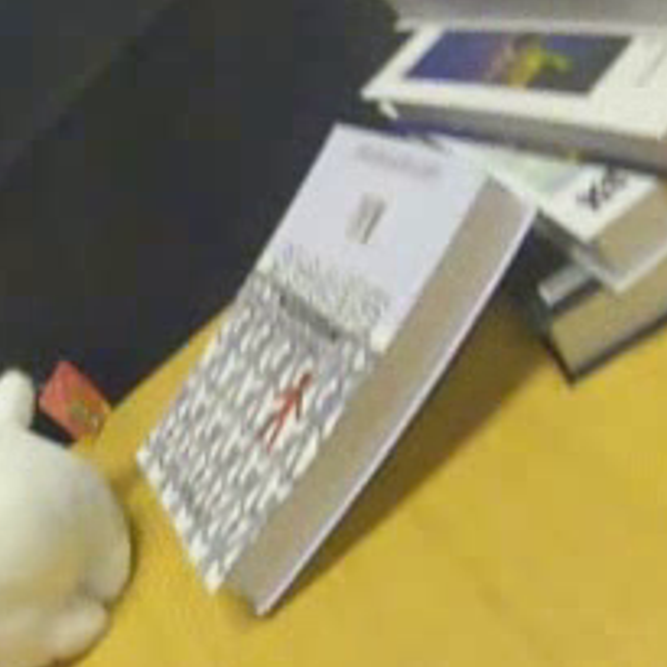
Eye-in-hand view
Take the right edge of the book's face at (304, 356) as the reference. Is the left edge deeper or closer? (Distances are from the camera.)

Deeper

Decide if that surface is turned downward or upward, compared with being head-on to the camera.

Upward

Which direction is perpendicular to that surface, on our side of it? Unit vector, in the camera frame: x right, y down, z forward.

[-0.76, -0.46, -0.46]

